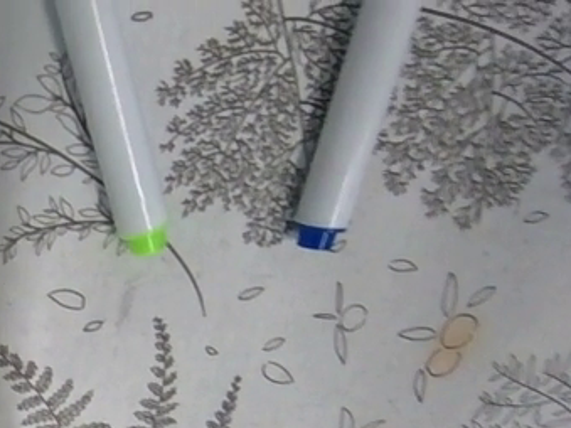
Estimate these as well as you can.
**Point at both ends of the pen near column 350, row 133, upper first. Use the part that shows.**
column 397, row 0 and column 311, row 248

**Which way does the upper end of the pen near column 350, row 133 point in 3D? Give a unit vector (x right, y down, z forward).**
(0.23, -0.97, -0.07)

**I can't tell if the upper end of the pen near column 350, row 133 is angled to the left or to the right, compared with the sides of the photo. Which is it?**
right

